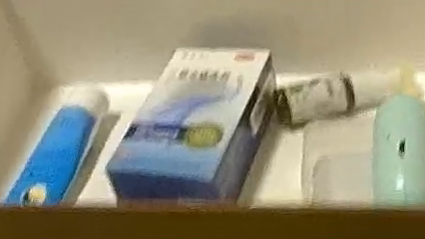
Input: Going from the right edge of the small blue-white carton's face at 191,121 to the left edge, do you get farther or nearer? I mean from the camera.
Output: Farther.
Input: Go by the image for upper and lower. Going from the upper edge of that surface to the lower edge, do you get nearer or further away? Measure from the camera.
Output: Nearer.
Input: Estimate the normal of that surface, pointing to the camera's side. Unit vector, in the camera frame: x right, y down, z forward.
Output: x=-0.19, y=-0.77, z=-0.61
